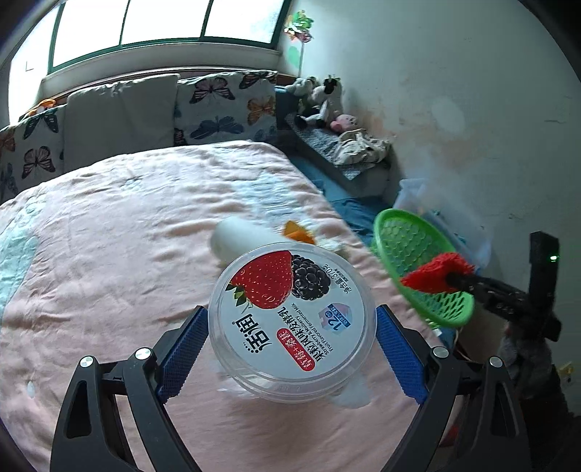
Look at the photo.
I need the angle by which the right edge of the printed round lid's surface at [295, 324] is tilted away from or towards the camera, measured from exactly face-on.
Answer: away from the camera by 4°
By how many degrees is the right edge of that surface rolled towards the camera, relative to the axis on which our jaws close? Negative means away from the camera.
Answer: -2
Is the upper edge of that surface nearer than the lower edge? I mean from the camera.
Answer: no
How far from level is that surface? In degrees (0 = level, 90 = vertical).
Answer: 13°
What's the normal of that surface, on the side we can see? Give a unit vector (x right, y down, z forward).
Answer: (0.04, -0.64, -0.76)
